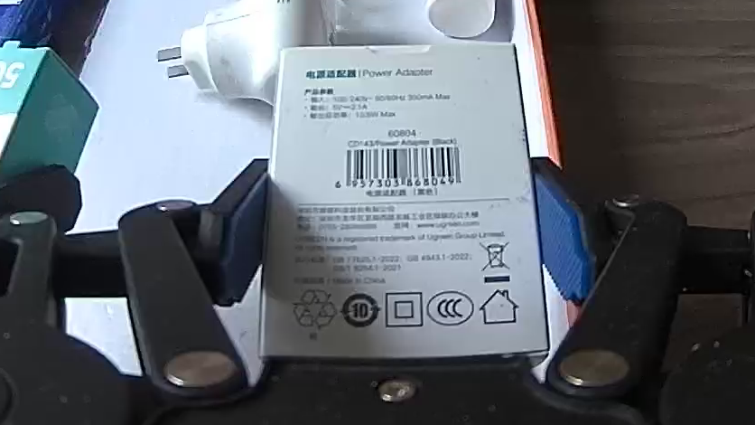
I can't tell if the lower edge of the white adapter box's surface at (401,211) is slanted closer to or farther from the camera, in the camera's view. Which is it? closer
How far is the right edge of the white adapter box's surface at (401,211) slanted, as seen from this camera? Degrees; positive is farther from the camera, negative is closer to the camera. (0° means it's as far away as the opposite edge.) 0
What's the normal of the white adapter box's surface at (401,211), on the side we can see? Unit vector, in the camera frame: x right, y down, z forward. x=-0.04, y=-0.36, z=-0.93
